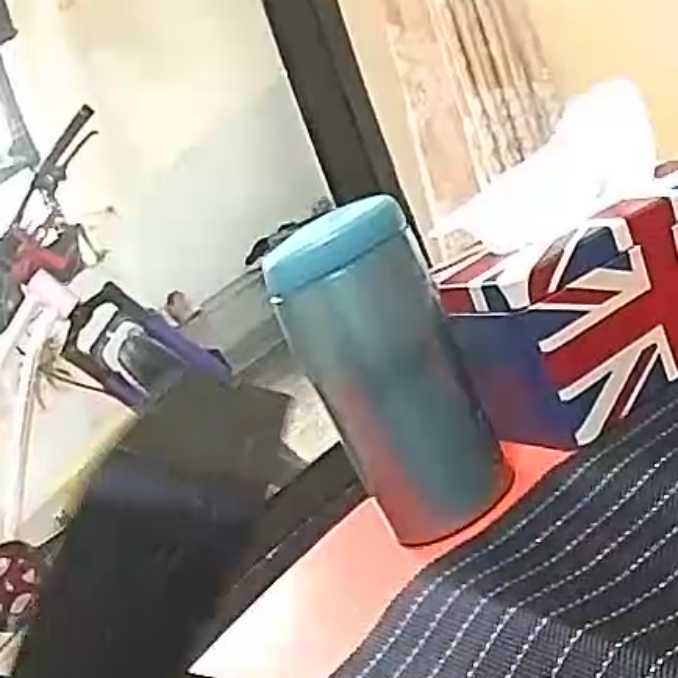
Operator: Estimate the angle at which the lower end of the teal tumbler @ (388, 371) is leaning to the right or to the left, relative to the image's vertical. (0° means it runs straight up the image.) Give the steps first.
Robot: Ends: lower (463, 526); upper (321, 215)
Result: 25 degrees to the right
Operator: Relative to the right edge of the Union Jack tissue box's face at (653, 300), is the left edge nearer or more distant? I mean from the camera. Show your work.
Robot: Normal (right, down, forward): [0.42, 0.02, -0.91]
Result: nearer
